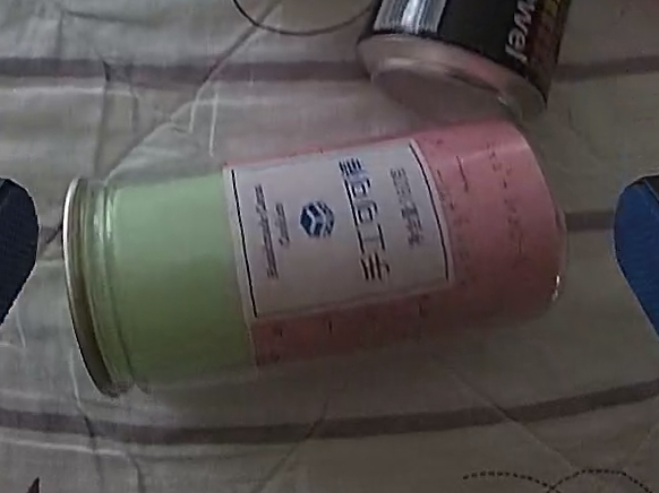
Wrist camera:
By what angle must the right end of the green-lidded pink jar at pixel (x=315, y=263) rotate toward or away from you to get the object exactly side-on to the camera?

Turn it toward me by 5 degrees

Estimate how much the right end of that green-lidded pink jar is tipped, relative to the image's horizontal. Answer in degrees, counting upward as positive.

11

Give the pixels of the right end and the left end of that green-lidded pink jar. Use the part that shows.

(x=558, y=203) and (x=68, y=298)

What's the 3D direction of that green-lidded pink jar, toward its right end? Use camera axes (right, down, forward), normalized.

(0.98, -0.20, 0.10)

